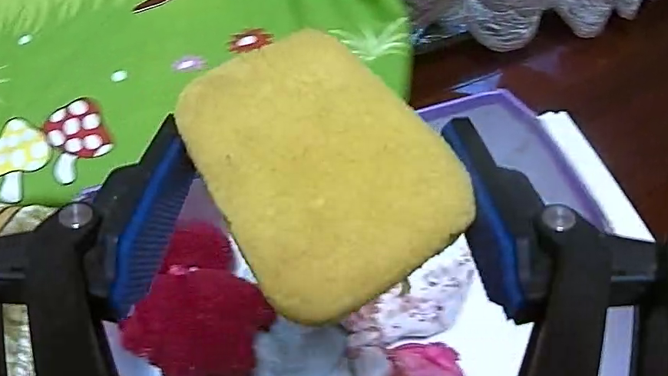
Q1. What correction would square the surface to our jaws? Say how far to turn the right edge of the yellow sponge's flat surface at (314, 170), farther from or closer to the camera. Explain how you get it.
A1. Normal (right, down, forward): x=-0.06, y=-0.42, z=-0.91
Line between the fingertips: x=1.00, y=0.00, z=0.03
Result: turn it farther from the camera by 5 degrees

